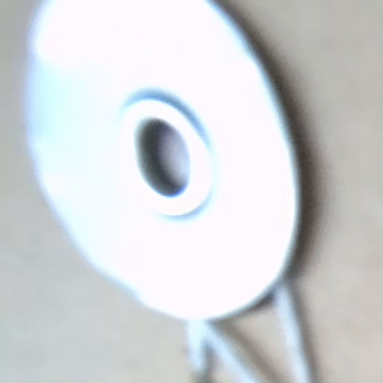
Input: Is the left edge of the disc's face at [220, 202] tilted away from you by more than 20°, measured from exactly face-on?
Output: Yes
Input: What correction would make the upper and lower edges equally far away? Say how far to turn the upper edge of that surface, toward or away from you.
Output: Turn it 5° away from me
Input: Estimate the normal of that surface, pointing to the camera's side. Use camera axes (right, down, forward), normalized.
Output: x=-0.68, y=0.06, z=-0.73
